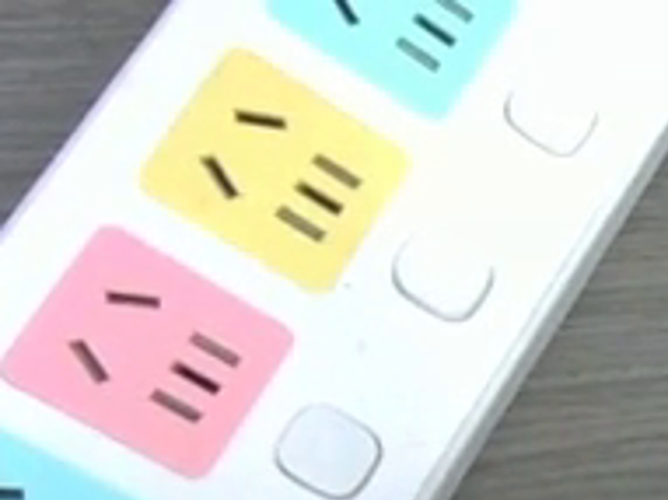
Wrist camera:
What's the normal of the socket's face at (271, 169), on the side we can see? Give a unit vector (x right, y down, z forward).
(-0.03, -0.37, -0.93)
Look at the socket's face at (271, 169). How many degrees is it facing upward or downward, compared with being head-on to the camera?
Up by 24 deg
